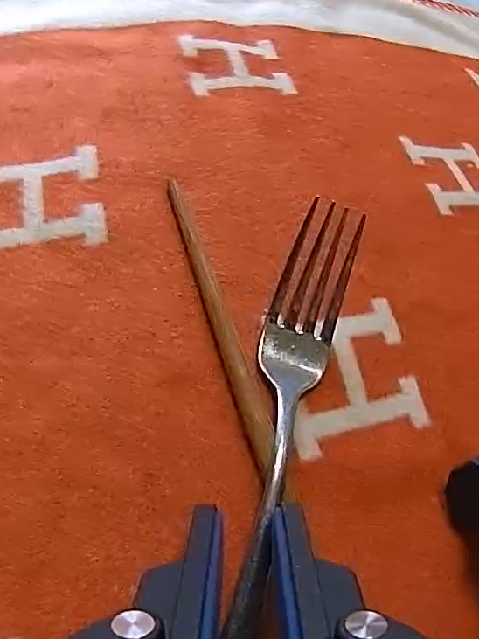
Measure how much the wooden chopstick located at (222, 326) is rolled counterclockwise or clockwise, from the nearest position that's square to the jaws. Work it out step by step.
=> Ends: upper (169, 178); lower (275, 475)
Axis, lower to upper (right, down, forward): [-0.32, -0.85, 0.42]
Fingers: [-0.02, -0.14, 0.99]
Result: 22° counterclockwise
